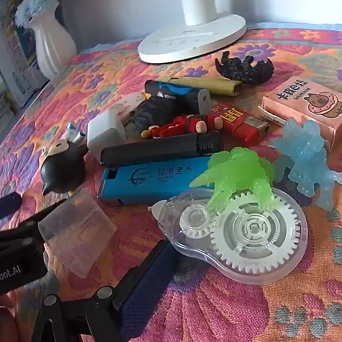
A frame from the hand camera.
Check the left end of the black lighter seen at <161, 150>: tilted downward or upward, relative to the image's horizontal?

Down

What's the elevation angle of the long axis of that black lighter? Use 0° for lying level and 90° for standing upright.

1 deg

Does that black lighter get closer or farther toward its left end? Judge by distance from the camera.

Farther

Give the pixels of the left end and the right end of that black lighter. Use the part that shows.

<101, 160> and <222, 142>

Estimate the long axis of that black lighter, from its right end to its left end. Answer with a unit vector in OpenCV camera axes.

[-0.93, 0.11, 0.36]

